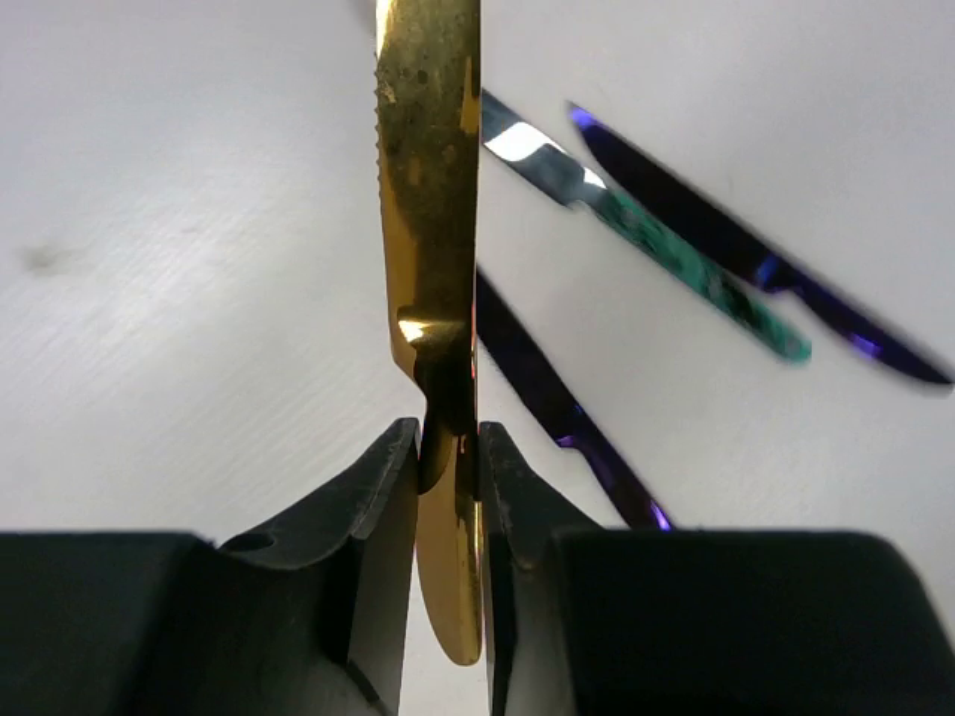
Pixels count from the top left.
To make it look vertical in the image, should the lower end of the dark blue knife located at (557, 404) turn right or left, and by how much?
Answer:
turn it left by 38 degrees
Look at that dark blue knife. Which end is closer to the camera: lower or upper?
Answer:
upper
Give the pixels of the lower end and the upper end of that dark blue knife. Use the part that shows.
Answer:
(658, 535) and (461, 282)
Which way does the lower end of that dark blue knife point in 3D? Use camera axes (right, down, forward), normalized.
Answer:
(0.61, 0.76, 0.24)
